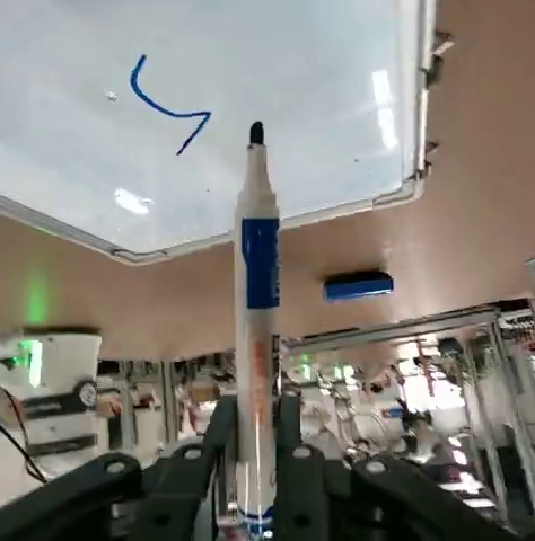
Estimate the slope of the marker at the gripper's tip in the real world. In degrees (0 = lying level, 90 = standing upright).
69°.
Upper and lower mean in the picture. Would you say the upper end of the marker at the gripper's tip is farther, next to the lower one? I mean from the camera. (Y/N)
N
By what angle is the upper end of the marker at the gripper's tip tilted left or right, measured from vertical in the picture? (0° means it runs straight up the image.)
0°.
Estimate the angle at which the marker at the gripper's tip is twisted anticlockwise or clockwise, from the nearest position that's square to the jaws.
Clockwise by 1°.
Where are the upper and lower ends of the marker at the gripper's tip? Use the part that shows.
<257, 122> and <256, 536>
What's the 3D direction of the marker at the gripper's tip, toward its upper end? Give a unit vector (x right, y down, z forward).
[0.01, -1.00, -0.07]
